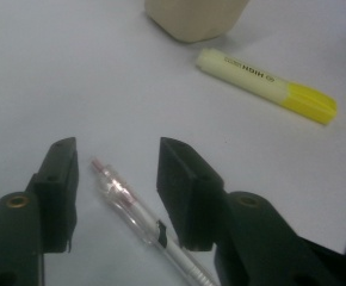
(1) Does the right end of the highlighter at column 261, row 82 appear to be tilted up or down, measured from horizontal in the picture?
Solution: down
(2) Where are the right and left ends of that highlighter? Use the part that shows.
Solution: column 336, row 114 and column 199, row 56
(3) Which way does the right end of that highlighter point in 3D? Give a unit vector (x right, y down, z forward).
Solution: x=0.88, y=0.46, z=0.07
